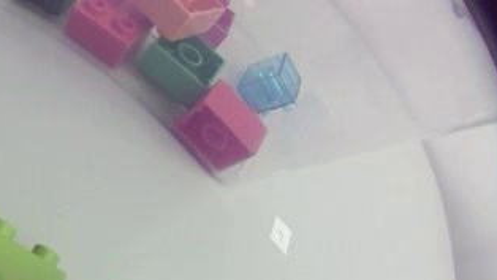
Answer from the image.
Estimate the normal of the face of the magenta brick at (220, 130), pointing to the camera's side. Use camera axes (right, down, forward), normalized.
x=-0.35, y=0.61, z=-0.71
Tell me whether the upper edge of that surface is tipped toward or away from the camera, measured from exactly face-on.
Toward
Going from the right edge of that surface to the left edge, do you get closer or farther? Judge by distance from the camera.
Farther
